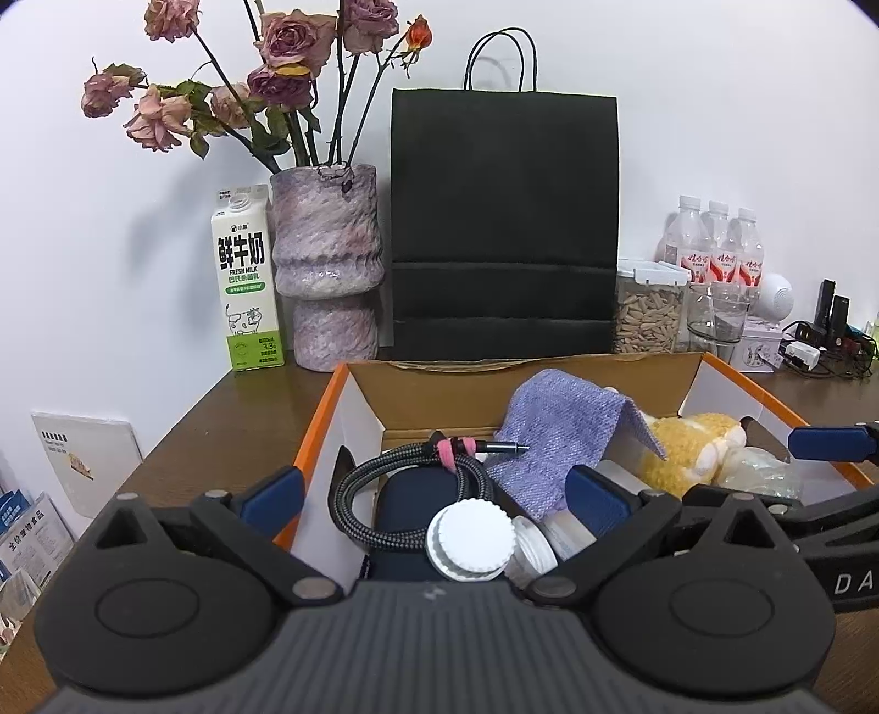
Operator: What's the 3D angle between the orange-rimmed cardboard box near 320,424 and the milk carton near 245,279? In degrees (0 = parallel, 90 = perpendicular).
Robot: 88°
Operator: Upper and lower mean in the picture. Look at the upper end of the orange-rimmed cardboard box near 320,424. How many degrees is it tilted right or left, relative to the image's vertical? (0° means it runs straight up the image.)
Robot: right by 22°
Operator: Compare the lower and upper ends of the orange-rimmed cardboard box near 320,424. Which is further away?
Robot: upper
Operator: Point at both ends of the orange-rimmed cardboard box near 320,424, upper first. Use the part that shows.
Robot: 345,362 and 296,487
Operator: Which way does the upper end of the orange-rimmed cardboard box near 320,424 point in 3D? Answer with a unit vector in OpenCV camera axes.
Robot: (-0.05, -0.37, 0.93)
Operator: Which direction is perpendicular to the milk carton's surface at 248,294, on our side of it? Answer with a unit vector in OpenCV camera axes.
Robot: (0.25, 0.33, -0.91)
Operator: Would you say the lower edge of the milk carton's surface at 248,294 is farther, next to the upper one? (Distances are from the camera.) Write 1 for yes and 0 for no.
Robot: 1
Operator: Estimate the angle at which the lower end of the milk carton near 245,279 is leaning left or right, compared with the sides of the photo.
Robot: right by 8°
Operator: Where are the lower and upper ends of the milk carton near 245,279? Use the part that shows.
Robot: 261,370 and 236,187
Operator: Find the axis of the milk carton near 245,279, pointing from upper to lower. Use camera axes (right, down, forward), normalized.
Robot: (0.04, 0.94, 0.34)
